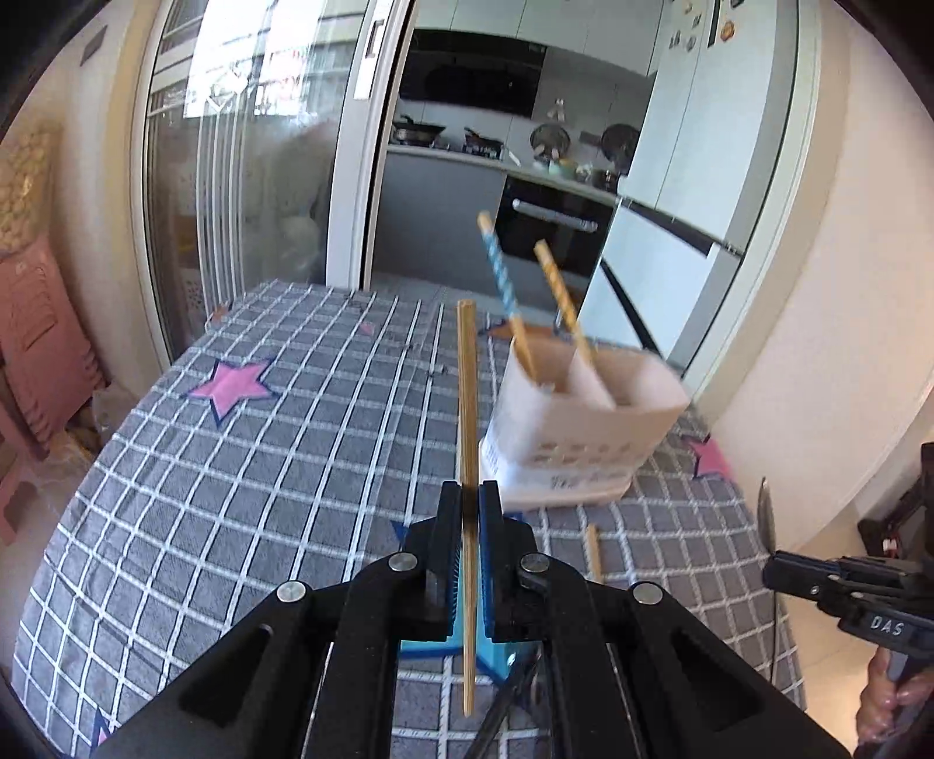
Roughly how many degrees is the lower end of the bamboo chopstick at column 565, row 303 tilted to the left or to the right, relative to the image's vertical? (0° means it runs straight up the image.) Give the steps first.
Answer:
Ends: lower column 590, row 366; upper column 537, row 241
Result: To the right by 23 degrees
